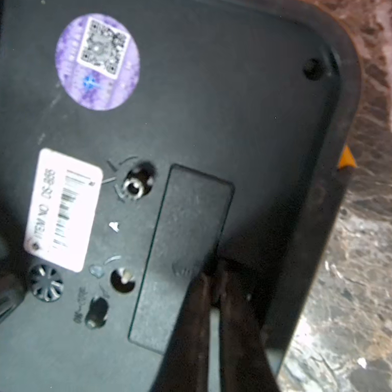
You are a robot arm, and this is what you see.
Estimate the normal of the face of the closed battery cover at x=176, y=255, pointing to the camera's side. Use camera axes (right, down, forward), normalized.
[-0.19, 0.41, -0.89]
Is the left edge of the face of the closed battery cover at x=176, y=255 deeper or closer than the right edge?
deeper
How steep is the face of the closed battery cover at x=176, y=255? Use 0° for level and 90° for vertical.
1°
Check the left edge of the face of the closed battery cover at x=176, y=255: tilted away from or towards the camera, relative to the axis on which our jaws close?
away from the camera
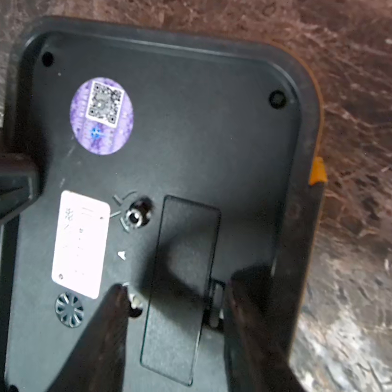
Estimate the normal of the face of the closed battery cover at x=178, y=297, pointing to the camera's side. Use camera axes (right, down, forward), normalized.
[-0.22, 0.30, -0.93]
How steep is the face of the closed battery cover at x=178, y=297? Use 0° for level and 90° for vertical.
1°
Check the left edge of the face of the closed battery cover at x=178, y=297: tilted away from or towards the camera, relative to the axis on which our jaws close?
away from the camera
